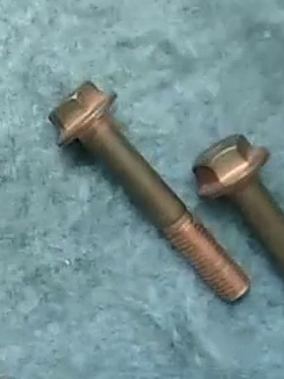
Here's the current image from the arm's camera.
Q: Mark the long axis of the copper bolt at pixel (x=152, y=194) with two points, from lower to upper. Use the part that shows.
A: (x=241, y=296) and (x=68, y=96)
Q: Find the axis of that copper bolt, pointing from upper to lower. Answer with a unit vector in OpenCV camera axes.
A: (0.63, 0.75, 0.23)
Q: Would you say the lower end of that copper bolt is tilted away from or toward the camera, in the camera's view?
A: Away
